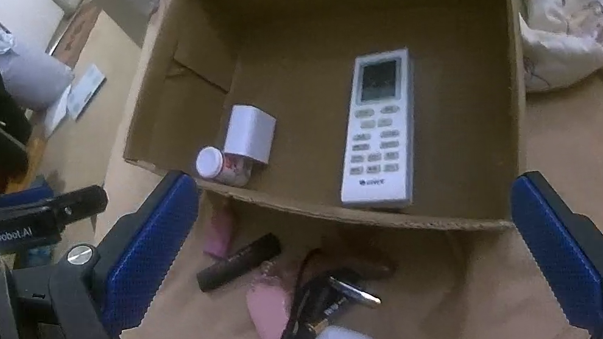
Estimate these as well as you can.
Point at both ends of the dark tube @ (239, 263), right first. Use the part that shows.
(279, 239) and (197, 286)
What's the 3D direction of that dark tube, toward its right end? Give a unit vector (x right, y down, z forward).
[0.82, -0.55, -0.14]
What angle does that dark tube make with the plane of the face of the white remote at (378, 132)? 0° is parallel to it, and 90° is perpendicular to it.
5°
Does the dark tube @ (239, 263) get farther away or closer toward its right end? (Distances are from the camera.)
Closer
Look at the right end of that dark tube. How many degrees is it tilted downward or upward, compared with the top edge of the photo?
Upward by 30°
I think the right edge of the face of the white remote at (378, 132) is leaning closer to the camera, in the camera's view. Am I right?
Yes
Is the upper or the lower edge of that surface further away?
The upper edge
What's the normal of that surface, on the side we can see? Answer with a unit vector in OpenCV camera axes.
[-0.49, -0.38, -0.79]
